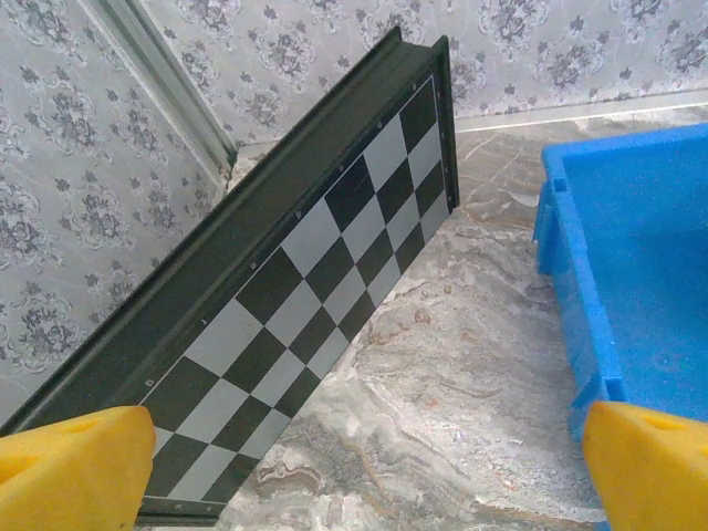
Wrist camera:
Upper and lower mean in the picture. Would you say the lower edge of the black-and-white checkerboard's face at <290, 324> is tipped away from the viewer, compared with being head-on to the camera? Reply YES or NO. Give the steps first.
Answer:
Normal (right, down, forward): [0.76, 0.43, -0.49]
Result: YES
